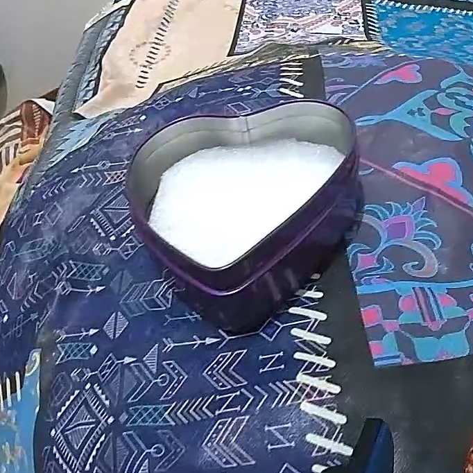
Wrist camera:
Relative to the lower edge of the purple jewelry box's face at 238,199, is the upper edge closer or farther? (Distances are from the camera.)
farther
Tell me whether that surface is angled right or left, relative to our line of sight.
left
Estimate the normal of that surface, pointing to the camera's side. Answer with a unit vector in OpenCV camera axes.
[-0.18, -0.71, -0.68]
